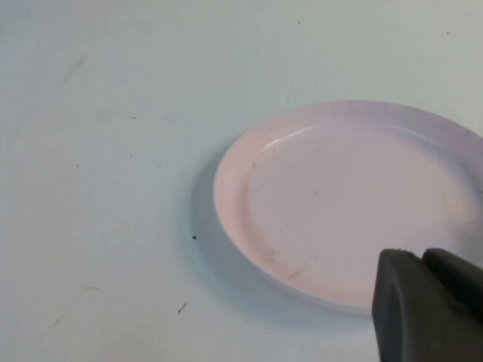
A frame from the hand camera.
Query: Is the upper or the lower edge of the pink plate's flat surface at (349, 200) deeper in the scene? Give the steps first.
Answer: Normal (right, down, forward): x=-0.06, y=-0.73, z=-0.68
Result: the upper edge
